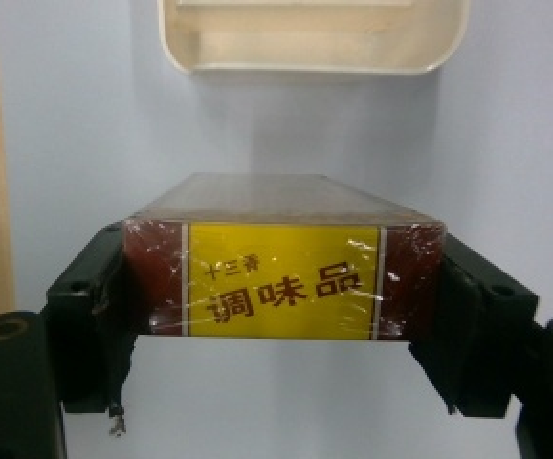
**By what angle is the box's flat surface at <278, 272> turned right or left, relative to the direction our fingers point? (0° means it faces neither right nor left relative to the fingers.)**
2 degrees left.

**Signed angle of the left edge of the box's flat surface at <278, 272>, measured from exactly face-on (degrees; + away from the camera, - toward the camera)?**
-5

